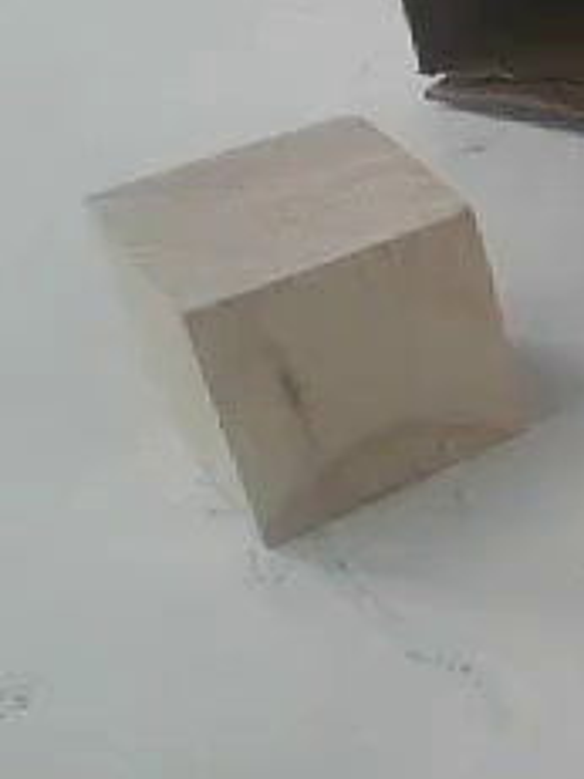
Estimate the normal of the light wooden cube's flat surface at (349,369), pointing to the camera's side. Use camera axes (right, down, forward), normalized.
[0.36, 0.46, -0.81]
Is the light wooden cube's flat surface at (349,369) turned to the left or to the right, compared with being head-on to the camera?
right
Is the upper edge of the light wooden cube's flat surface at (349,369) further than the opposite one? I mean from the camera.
no
